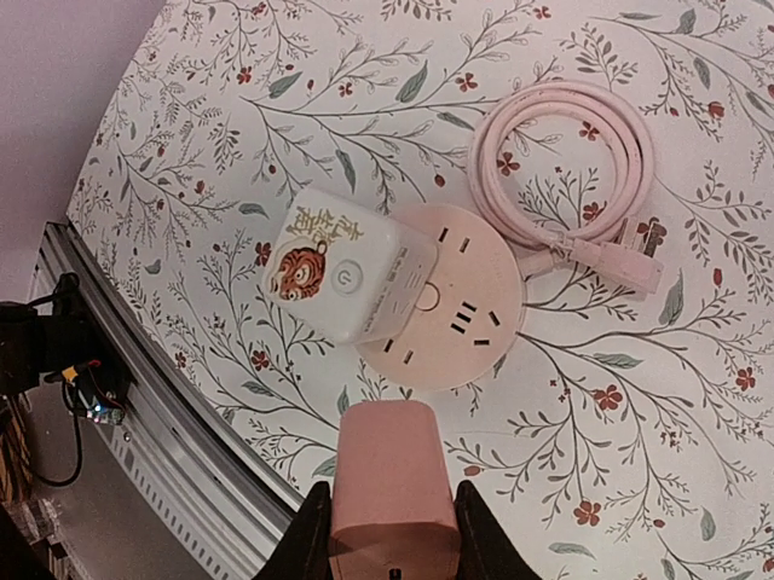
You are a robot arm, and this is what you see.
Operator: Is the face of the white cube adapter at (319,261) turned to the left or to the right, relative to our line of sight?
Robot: To the left
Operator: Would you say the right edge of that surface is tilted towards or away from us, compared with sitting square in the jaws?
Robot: Towards us
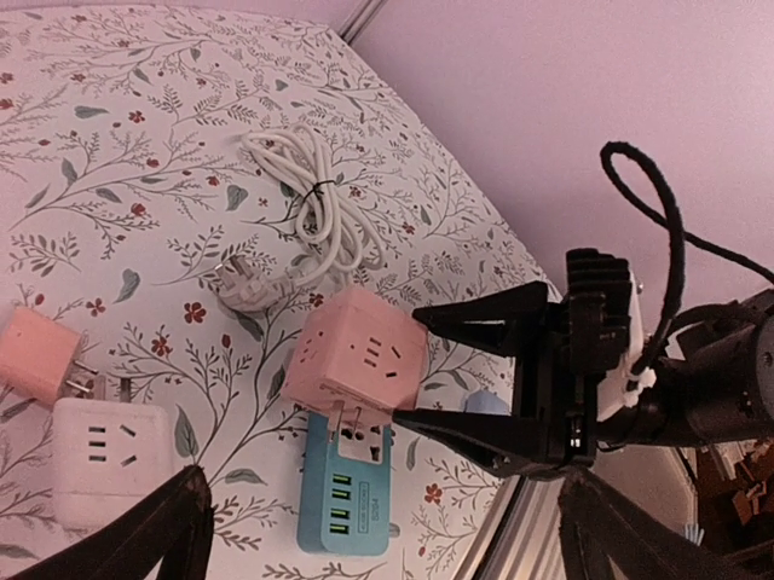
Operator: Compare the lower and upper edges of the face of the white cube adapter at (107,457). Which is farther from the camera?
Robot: The upper edge
